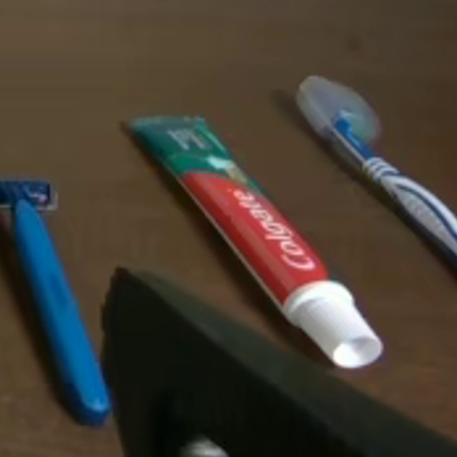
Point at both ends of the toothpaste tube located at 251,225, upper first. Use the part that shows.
155,108 and 366,363
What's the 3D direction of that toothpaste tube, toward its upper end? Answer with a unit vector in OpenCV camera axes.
[-0.39, -0.61, 0.69]
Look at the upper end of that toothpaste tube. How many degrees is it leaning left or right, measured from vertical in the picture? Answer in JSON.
{"direction": "left", "degrees": 40}
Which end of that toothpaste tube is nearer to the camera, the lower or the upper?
The lower end
